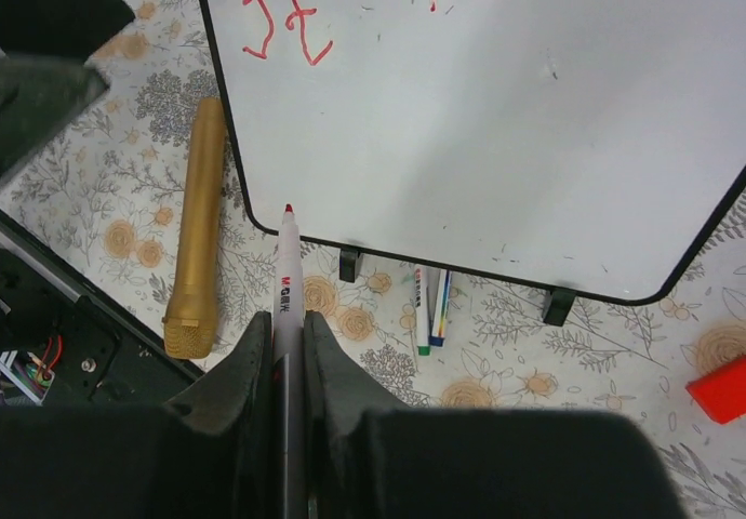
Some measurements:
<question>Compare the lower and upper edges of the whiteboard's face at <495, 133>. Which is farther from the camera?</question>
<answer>Lower</answer>
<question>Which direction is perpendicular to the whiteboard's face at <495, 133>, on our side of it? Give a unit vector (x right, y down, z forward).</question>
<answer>[-0.27, 0.68, -0.68]</answer>
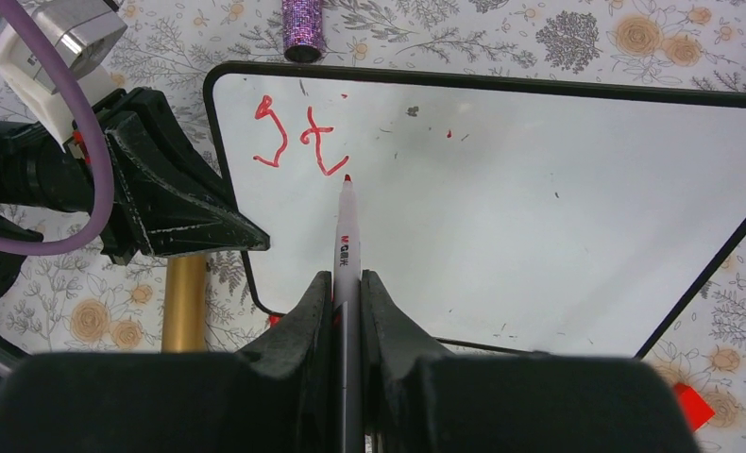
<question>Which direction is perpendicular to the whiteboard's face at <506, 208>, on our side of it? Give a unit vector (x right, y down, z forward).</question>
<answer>[-0.13, 0.63, -0.77]</answer>
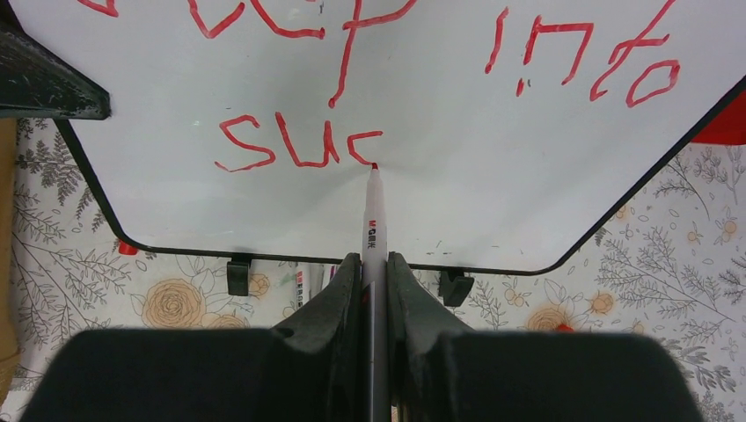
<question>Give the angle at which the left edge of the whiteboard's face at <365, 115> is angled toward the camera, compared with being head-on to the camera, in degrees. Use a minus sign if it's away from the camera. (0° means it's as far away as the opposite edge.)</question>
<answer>2</answer>
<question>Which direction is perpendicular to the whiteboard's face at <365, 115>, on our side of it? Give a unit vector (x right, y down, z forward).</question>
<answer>[0.04, 0.76, -0.65]</answer>
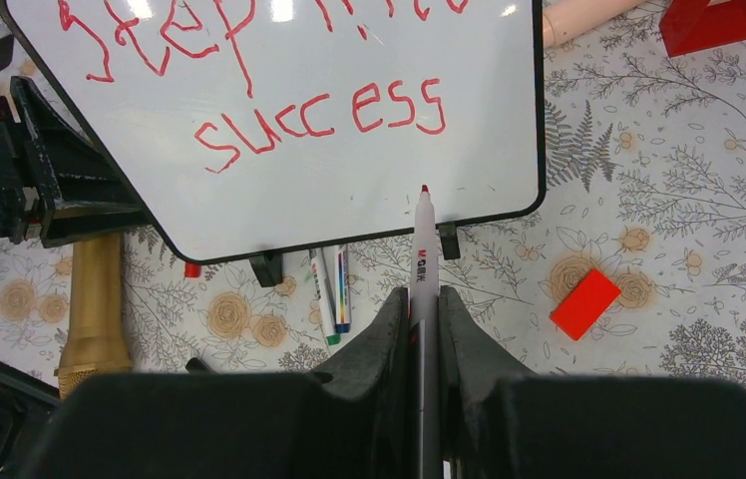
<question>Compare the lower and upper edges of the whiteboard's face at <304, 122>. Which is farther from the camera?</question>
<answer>Lower</answer>
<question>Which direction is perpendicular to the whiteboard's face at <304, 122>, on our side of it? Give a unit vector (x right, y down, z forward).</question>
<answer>[-0.07, 0.62, -0.78]</answer>
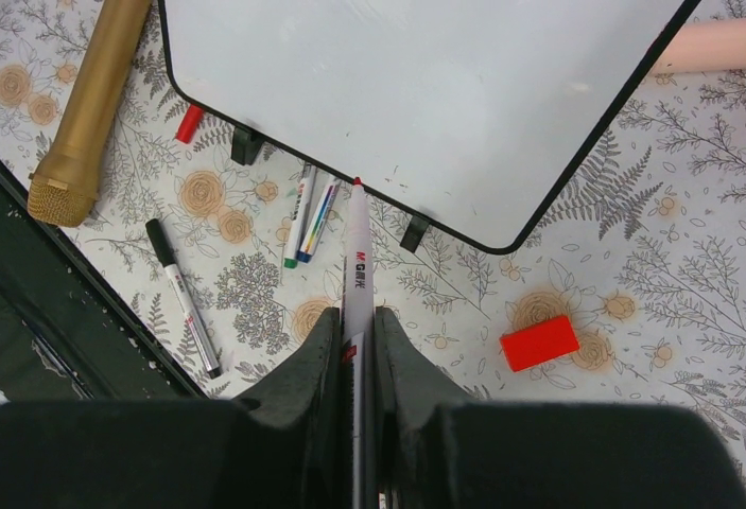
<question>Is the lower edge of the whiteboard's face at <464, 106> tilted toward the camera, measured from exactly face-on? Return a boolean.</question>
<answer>False</answer>
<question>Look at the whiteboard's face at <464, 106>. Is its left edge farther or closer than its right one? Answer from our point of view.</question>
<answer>Farther</answer>
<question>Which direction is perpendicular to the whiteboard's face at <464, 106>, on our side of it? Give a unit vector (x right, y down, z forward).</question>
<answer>[-0.50, 0.58, -0.64]</answer>
